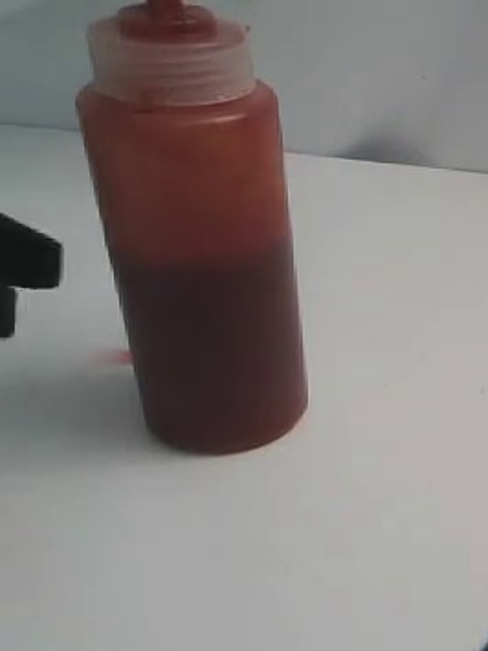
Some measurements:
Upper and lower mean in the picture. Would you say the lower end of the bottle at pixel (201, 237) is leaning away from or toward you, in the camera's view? away
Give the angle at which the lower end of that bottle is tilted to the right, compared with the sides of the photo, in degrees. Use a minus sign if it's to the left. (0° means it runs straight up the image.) 9
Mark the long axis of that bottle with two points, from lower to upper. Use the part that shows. (234, 451) and (165, 0)
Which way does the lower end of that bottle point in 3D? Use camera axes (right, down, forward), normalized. [0.10, 0.90, 0.42]
